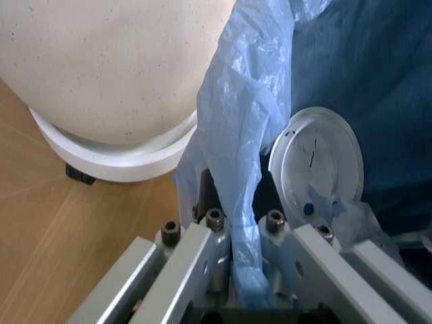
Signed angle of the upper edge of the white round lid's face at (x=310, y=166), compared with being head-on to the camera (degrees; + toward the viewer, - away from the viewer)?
1
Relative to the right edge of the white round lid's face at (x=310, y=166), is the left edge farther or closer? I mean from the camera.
Closer.
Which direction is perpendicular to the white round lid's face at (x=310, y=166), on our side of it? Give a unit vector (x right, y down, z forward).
[0.16, 0.00, -0.99]
